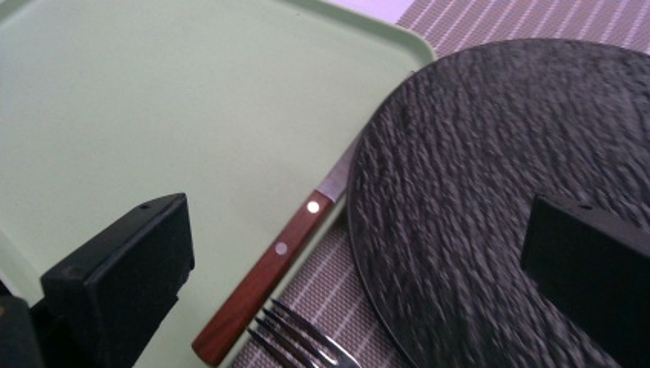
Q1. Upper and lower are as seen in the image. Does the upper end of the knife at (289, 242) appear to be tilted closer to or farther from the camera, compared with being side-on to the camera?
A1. Farther from the camera

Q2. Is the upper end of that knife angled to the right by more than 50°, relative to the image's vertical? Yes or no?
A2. No

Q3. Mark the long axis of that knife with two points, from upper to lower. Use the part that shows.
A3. (364, 142) and (202, 359)

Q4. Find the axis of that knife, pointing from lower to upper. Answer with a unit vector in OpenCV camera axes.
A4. x=0.57, y=-0.75, z=0.34

